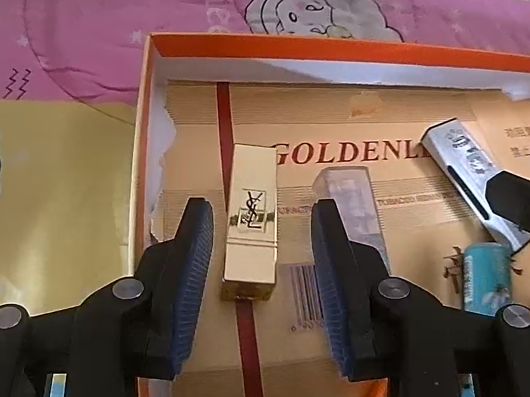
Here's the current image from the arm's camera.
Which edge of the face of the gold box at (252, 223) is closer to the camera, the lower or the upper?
the lower edge
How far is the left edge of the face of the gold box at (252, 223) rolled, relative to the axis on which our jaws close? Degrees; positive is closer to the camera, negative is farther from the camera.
7
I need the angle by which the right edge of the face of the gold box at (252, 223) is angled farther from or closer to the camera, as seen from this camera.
farther from the camera by 7°
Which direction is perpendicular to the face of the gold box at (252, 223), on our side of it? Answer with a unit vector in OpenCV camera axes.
[0.14, -0.51, -0.85]
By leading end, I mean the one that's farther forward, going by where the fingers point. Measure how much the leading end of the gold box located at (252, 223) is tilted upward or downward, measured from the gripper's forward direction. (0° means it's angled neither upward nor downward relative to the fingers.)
upward by 30°
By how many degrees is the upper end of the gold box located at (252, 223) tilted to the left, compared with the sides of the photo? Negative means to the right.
-2
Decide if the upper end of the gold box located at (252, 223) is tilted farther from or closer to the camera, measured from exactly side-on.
farther from the camera
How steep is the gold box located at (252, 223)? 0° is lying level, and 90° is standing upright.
4°
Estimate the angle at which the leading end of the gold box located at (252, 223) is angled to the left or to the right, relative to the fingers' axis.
to the right by 2°
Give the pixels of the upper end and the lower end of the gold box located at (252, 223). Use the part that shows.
(256, 145) and (249, 301)
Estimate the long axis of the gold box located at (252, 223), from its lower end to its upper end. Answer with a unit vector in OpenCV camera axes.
[0.02, -0.85, 0.52]
